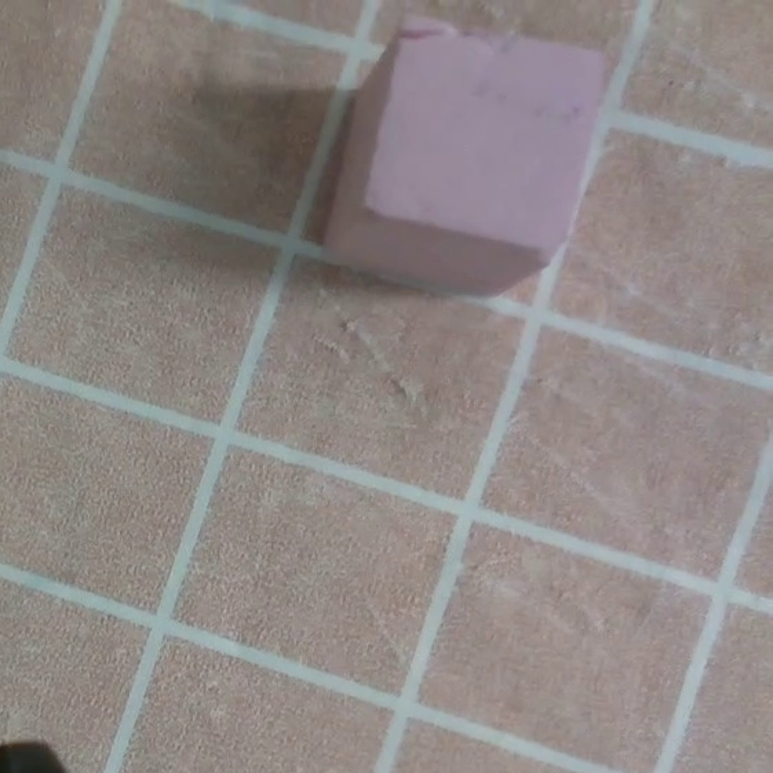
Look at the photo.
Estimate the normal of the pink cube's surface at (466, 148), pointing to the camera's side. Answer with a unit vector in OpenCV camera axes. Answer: [0.26, -0.16, -0.95]
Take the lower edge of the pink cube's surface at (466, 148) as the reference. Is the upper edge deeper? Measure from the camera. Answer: Yes.
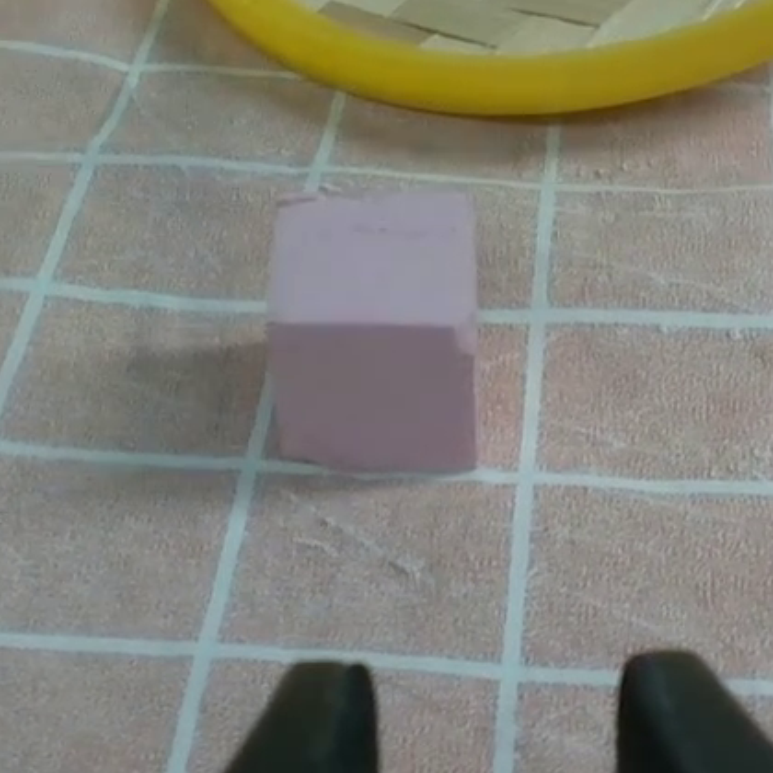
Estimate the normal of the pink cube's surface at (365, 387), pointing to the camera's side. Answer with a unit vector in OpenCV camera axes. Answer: [-0.07, 0.70, -0.71]
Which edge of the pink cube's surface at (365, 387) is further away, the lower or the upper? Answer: Lower.
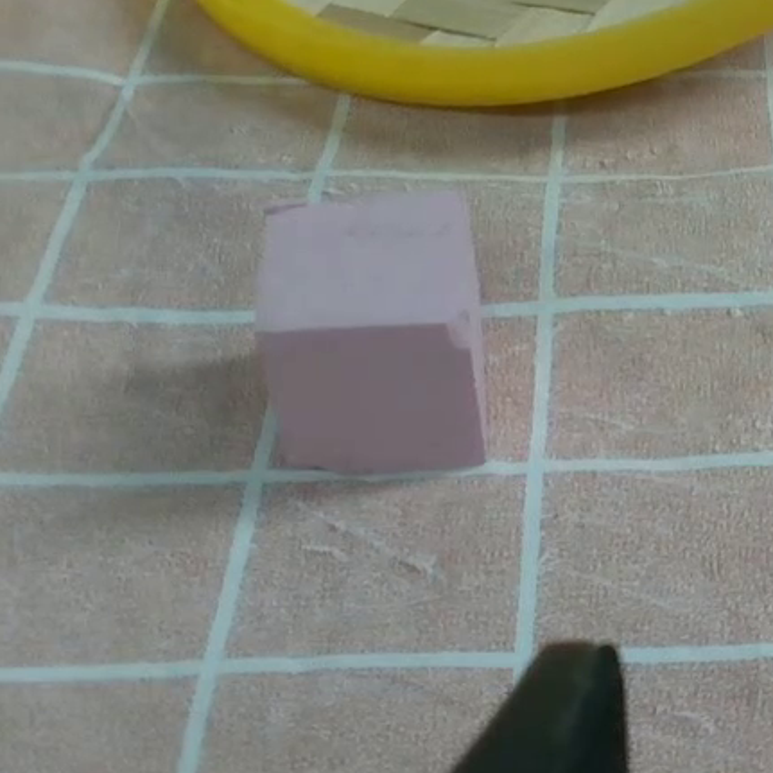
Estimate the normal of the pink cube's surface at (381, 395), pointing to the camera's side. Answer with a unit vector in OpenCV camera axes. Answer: [-0.07, 0.71, -0.70]
